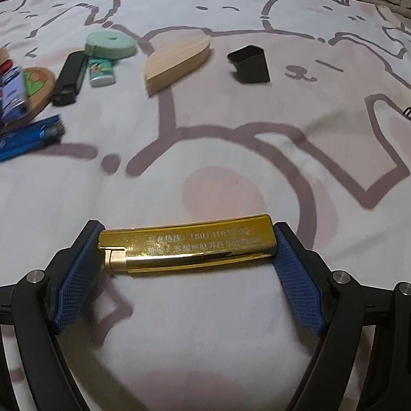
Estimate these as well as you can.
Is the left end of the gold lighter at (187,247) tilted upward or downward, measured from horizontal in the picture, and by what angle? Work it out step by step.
Ends: left (98,252); right (275,234)
Result: down by 6°
